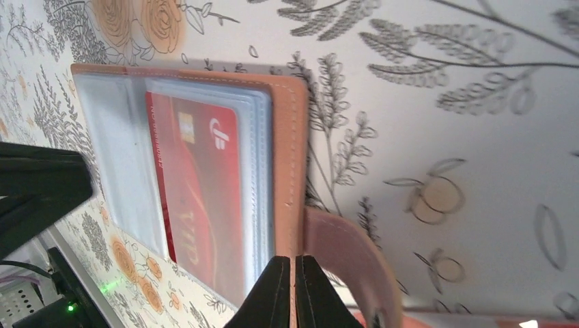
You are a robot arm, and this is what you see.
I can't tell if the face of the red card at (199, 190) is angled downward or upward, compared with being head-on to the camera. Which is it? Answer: down
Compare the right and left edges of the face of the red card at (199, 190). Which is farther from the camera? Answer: the left edge
